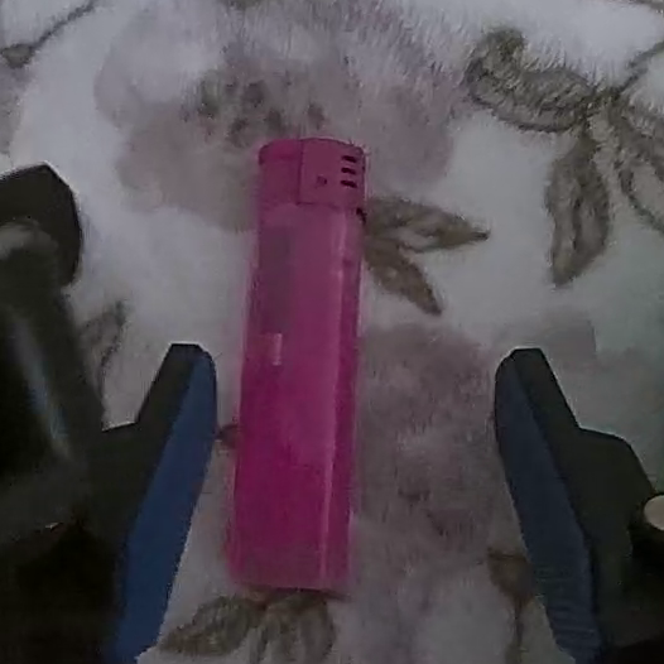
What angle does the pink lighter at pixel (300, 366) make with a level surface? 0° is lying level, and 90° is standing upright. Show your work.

Ends: upper (317, 137); lower (286, 594)
Axis, lower to upper (right, down, forward): [0.06, -0.97, 0.22]
Up: [-0.11, -0.24, -0.97]
Result: 0°.

